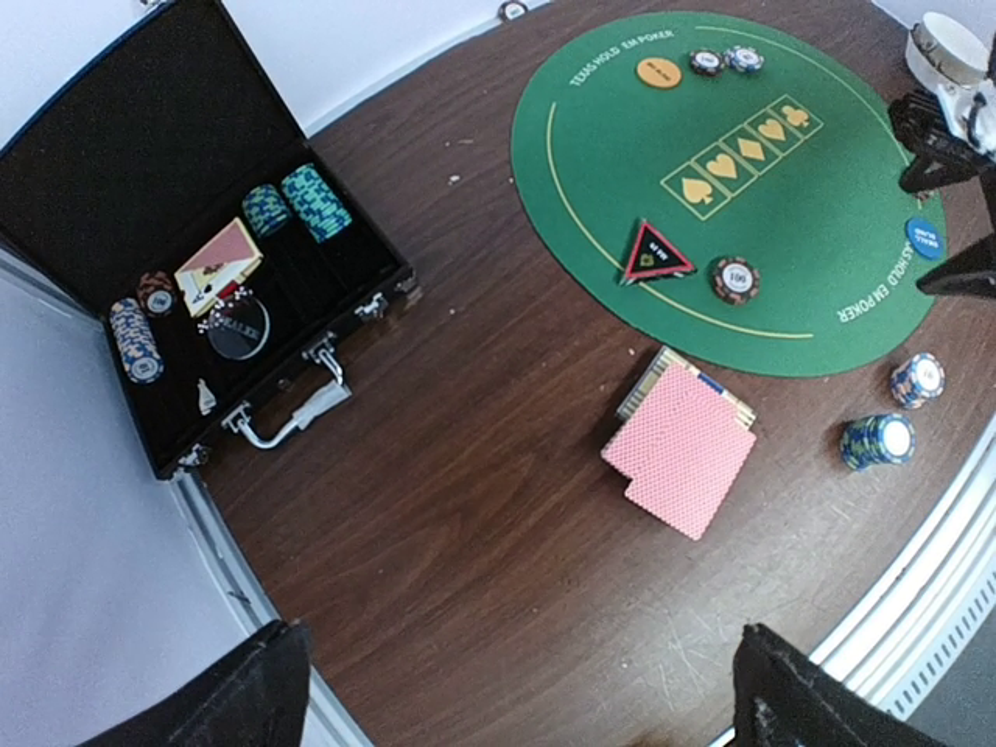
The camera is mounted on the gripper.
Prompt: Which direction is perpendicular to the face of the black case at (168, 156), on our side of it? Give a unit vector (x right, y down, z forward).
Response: [0.56, 0.63, -0.54]

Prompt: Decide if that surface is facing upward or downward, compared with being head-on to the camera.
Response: Down

